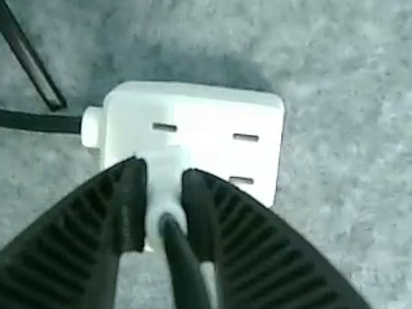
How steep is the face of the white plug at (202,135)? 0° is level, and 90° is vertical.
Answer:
3°
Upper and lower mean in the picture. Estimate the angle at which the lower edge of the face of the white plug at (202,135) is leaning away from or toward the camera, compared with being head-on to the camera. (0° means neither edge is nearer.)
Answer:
away from the camera by 15°
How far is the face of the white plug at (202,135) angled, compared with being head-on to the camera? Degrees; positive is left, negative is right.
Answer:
8
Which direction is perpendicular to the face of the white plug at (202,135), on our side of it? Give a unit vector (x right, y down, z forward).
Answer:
x=-0.13, y=0.29, z=-0.95
